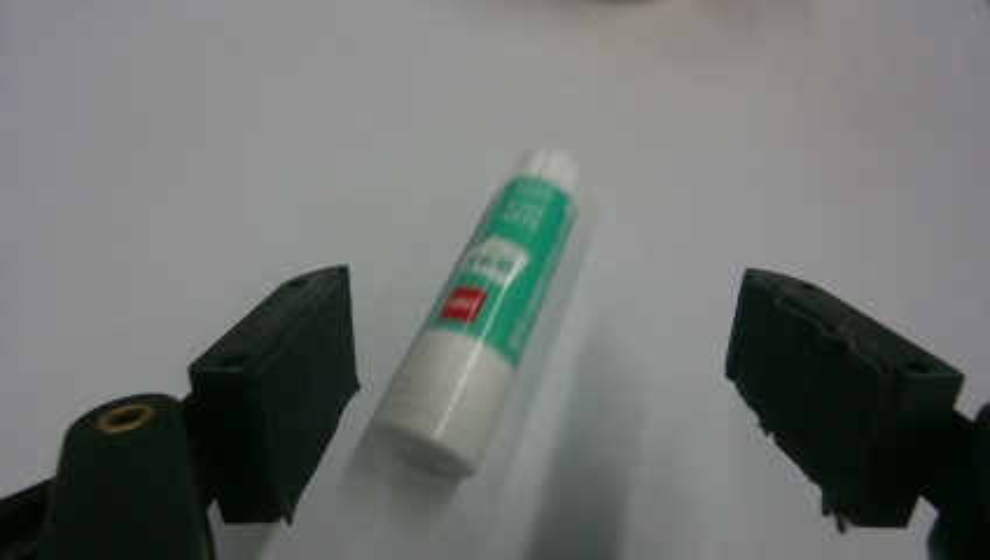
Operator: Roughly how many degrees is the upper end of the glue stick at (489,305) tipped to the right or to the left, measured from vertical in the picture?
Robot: right by 23 deg
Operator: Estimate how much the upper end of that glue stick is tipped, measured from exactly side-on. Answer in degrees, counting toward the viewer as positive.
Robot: -32
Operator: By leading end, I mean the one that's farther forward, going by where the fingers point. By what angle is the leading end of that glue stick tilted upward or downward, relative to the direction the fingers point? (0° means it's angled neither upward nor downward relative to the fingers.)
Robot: up by 39 deg
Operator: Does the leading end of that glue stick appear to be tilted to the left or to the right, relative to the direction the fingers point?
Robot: right
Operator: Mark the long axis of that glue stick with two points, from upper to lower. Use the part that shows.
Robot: (556,149) and (421,465)
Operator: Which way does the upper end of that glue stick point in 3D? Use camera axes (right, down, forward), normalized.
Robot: (0.34, -0.78, 0.53)
